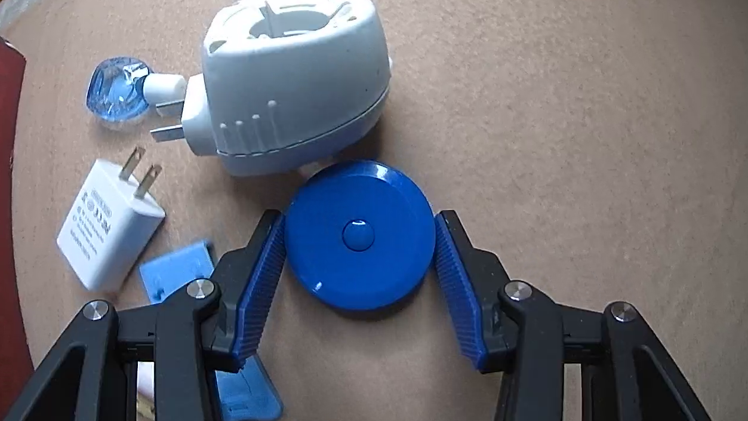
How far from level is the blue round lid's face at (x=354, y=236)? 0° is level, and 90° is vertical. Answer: 6 degrees
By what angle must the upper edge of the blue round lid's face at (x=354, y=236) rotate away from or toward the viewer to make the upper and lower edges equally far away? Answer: Turn it away from the viewer by 6 degrees
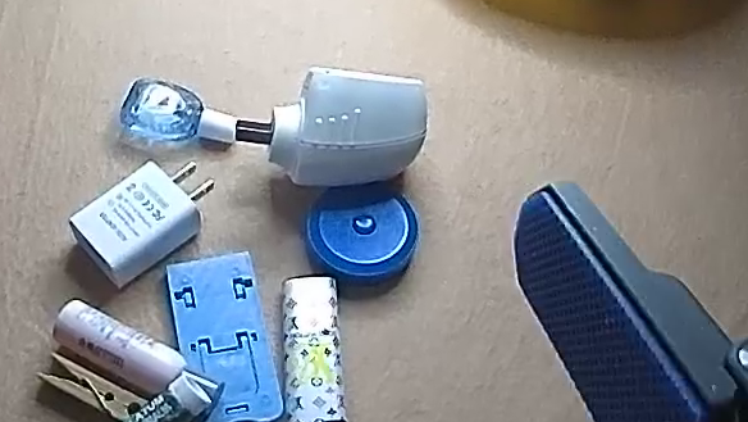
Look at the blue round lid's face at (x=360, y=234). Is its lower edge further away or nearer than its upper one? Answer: Nearer
